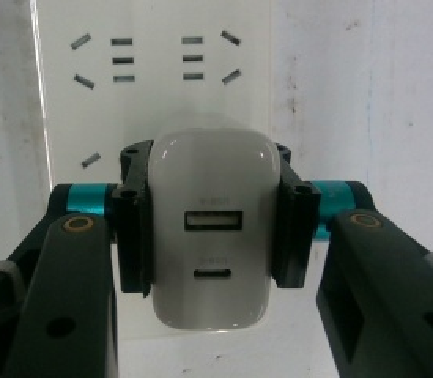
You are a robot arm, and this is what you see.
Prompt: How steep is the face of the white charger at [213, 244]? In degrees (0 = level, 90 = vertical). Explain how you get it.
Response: Normal (right, down, forward): (0.12, 0.27, -0.95)
Up: (0.21, 0.18, -0.96)
Result: 8 degrees.

